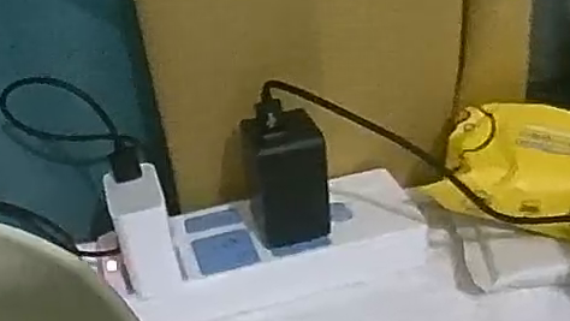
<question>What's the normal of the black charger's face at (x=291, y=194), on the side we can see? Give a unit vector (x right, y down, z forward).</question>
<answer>(0.20, 0.50, -0.84)</answer>
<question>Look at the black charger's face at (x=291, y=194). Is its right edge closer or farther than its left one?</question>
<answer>farther</answer>
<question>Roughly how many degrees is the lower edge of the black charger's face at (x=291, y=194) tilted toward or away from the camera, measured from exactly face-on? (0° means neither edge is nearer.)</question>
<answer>33° away</answer>
